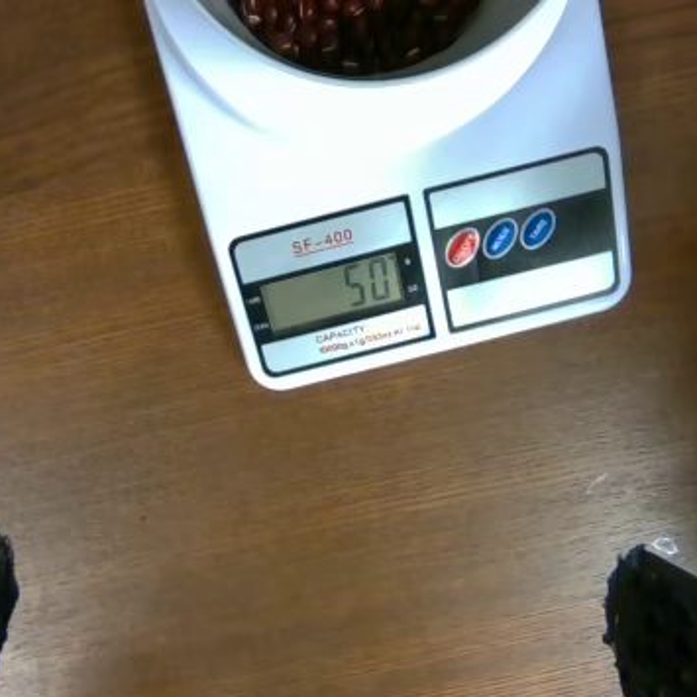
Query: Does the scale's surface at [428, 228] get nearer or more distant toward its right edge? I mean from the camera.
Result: More distant
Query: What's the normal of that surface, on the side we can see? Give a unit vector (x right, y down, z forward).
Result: (0.08, 0.28, -0.96)
